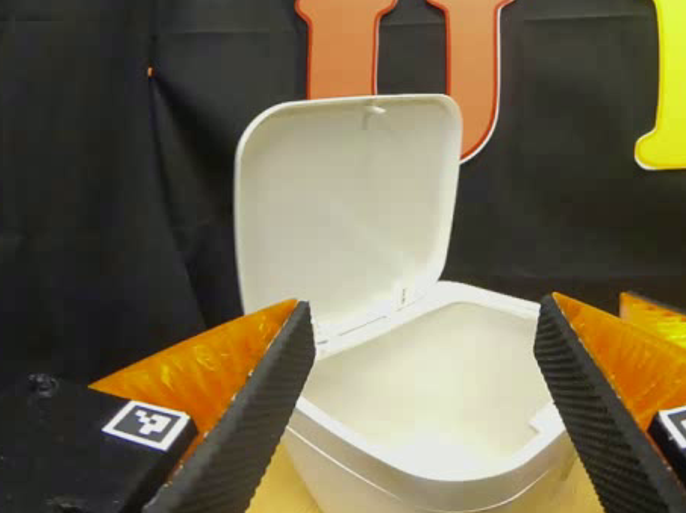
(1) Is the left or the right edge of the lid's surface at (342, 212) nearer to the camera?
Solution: The left edge
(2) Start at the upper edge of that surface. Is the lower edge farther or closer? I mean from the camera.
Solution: Farther
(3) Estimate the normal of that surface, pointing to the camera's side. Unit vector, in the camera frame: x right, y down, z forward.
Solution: (0.69, 0.39, -0.61)
